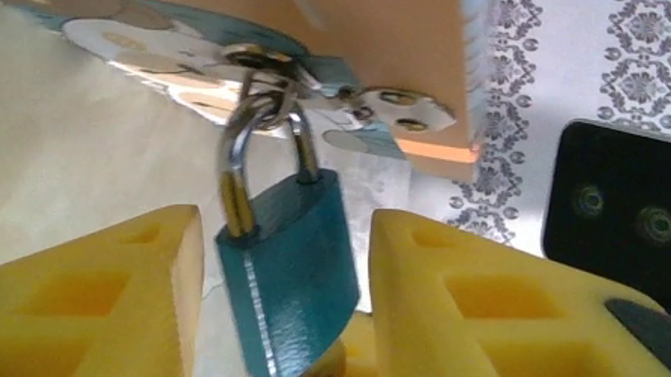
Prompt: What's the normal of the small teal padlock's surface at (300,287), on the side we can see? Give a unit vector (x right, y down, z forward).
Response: x=0.78, y=0.14, z=-0.61

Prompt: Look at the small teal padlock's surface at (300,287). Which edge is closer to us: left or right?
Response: left

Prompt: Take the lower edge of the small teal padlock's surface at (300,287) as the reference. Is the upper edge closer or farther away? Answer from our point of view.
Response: closer

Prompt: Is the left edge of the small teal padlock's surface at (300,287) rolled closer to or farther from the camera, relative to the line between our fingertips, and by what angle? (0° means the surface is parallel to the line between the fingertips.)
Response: 47 degrees closer

